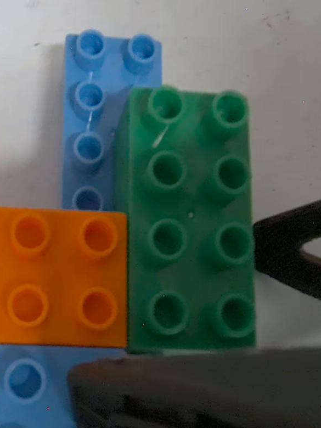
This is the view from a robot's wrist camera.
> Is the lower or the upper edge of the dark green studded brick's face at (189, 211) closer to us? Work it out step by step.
Normal (right, down, forward): [0.33, -0.38, -0.86]
Result: Lower
